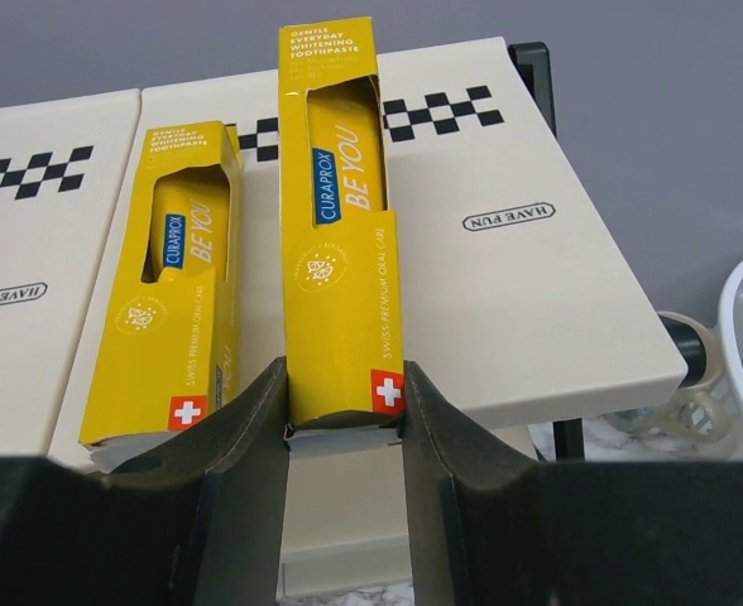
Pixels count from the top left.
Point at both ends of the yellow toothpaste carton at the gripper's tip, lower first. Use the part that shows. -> (351, 426) and (322, 19)
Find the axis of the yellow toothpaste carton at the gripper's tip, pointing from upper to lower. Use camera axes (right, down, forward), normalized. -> x=0.09, y=0.89, z=-0.45
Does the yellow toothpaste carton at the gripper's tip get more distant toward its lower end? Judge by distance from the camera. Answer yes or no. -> No.
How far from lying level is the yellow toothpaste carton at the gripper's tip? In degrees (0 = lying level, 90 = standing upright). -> 9°.
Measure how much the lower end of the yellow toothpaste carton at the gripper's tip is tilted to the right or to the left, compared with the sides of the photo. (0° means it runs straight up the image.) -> 4° to the right.
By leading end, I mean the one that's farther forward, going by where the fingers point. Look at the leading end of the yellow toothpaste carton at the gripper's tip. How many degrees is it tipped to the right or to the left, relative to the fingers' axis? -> 5° to the left.
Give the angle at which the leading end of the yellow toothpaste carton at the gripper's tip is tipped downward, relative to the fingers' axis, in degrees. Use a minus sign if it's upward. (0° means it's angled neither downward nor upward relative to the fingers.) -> -14
